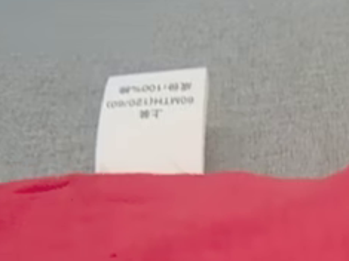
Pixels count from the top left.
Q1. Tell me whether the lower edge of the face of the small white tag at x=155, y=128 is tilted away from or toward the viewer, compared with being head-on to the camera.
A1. toward

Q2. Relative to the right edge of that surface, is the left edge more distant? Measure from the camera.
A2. yes

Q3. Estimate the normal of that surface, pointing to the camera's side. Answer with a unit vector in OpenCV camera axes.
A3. [-0.20, -0.59, -0.78]

